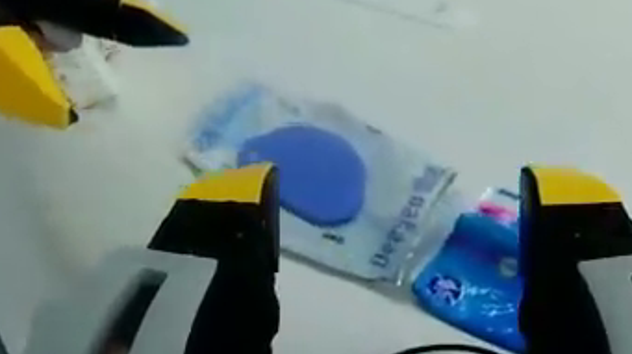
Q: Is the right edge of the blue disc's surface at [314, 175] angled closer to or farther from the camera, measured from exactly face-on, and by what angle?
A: Closer by 14°.
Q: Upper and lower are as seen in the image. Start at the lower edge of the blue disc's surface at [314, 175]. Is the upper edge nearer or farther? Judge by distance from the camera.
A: Farther.
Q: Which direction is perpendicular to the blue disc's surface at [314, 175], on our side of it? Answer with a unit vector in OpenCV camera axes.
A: x=-0.20, y=-0.52, z=-0.83
